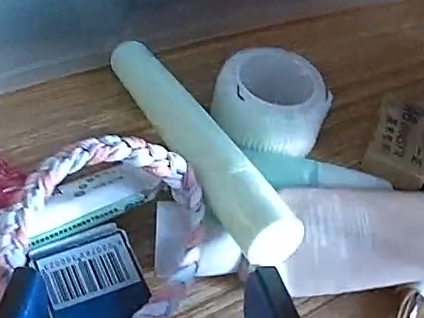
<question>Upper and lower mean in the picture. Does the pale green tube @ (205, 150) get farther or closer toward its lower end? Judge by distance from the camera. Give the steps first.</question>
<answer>Ends: lower (290, 256); upper (118, 45)
Axis, upper to lower (right, down, forward): [0.45, 0.55, -0.71]
Result: Closer</answer>
